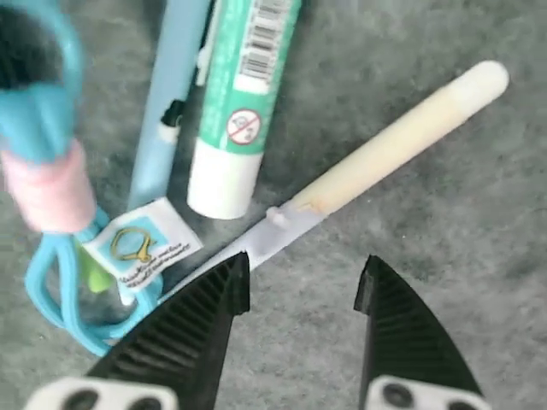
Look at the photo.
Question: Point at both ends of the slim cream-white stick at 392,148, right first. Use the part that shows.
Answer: 504,67 and 300,216

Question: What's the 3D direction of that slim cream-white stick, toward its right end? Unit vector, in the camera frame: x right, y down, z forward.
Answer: (0.75, -0.57, -0.32)

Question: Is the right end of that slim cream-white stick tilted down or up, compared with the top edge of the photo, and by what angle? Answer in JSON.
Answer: {"direction": "up", "degrees": 36}

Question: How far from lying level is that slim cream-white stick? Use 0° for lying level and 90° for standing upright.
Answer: 1°

